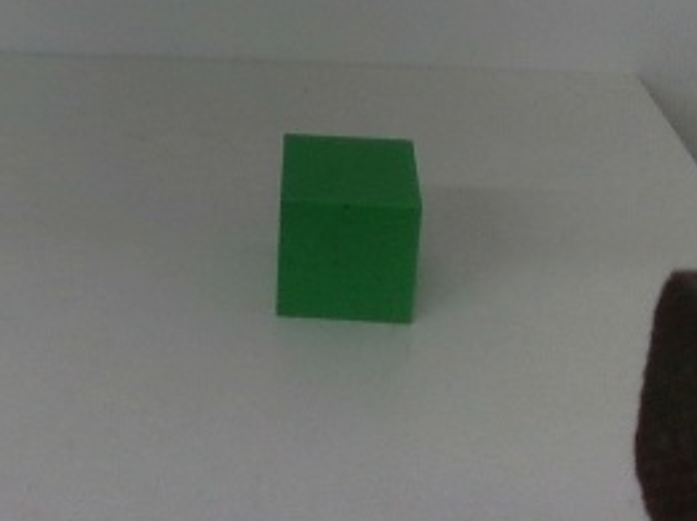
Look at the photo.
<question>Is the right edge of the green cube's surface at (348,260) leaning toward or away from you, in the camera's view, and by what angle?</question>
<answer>0 degrees.</answer>
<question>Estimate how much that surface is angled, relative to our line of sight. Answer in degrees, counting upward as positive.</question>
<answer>-30</answer>
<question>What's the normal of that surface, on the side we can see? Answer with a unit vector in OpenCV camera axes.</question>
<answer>[0.00, 0.50, -0.86]</answer>
